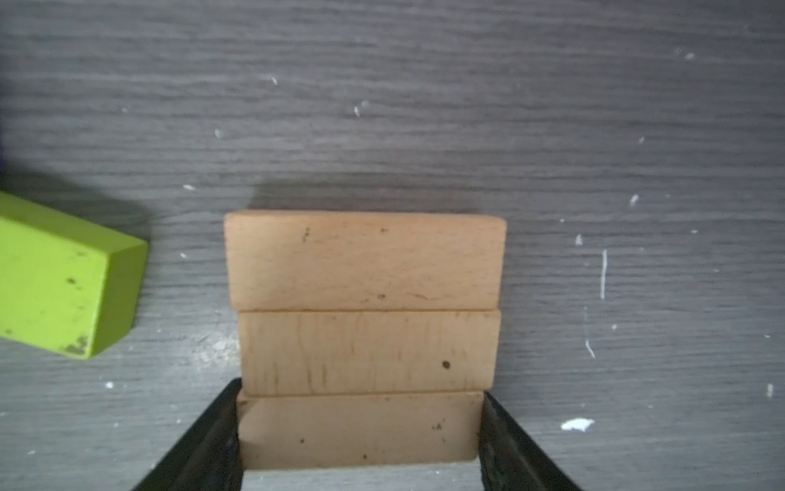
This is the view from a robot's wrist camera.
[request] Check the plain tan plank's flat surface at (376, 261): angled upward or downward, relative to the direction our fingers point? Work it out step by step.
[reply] Normal (right, down, forward): (0.12, 0.17, -0.98)
Fingers: (-0.06, -0.45, 0.89)
Result: up
